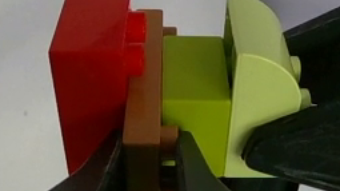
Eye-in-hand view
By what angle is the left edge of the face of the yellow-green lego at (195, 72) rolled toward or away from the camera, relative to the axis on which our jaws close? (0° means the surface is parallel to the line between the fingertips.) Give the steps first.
Normal (right, down, forward): (0.03, -0.74, -0.67)
Line between the fingertips: (1.00, 0.01, -0.01)
Result: 2° toward the camera
